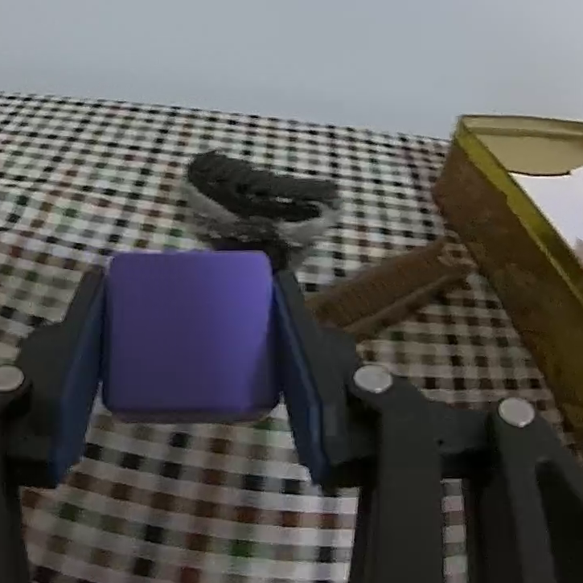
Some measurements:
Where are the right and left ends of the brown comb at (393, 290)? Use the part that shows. (467, 249) and (316, 326)
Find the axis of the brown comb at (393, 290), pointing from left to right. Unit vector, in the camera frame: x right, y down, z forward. (0.81, -0.31, 0.50)
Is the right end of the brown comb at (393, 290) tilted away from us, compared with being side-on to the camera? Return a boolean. True
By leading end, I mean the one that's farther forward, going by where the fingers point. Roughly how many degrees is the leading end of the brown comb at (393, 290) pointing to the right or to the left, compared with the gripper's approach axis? To the right by 66 degrees.
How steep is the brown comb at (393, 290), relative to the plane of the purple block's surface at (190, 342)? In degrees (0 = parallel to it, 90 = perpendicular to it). 11 degrees.
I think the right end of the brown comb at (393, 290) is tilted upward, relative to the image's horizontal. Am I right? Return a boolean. True
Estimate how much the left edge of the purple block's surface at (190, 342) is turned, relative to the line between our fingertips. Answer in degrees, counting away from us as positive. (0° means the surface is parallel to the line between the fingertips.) 0
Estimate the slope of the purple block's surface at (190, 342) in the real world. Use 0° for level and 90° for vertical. 24 degrees.
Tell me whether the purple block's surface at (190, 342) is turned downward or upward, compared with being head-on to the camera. Upward.
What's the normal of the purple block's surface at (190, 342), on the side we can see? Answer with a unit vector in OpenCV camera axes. (0.21, -0.31, -0.93)
